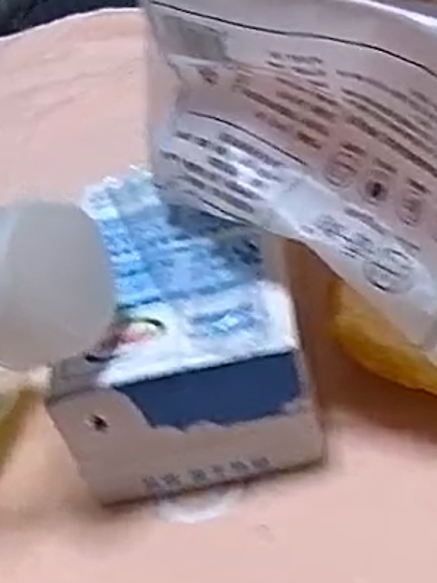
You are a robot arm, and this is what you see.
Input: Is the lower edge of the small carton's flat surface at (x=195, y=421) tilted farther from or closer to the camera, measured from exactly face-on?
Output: Farther.
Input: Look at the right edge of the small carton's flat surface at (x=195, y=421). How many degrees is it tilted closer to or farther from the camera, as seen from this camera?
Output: 1 deg closer.
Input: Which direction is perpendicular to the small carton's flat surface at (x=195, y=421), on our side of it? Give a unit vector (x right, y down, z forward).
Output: [0.00, 0.55, -0.84]
